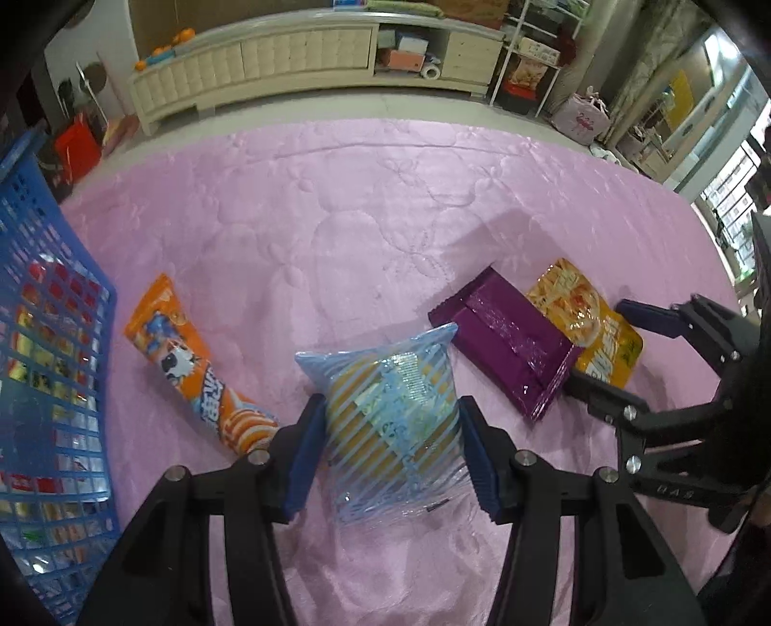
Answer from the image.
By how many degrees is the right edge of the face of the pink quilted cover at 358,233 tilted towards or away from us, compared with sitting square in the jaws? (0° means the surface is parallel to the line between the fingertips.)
6° away from us
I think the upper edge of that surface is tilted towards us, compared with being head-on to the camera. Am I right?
no
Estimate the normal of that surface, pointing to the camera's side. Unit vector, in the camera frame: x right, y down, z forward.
[0.10, -0.42, -0.90]
